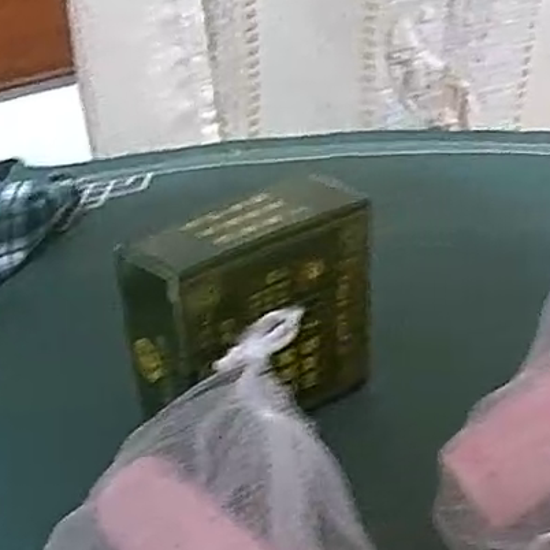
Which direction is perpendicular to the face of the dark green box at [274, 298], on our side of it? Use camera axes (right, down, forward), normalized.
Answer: [0.61, 0.33, -0.72]
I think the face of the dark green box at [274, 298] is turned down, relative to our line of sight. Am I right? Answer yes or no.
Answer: Yes
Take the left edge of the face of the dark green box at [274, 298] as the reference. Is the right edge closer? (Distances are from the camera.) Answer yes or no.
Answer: No
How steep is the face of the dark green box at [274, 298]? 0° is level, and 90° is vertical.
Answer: 87 degrees
